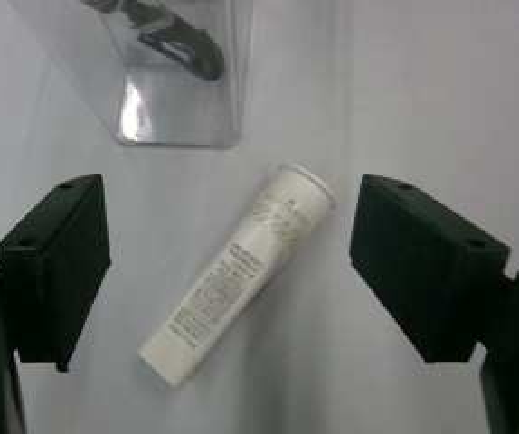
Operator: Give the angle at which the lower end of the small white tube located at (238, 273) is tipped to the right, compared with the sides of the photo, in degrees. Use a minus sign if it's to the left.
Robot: -39
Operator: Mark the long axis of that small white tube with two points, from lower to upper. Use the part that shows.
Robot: (157, 373) and (316, 176)
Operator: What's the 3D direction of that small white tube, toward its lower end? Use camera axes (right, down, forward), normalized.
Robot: x=-0.62, y=0.77, z=-0.18
